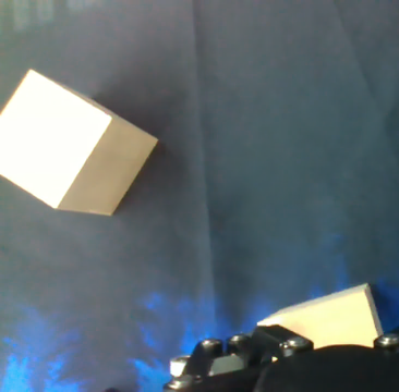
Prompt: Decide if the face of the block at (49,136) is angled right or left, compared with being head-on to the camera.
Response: Left

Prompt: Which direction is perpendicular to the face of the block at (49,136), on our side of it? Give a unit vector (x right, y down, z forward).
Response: x=-0.33, y=-0.10, z=-0.94

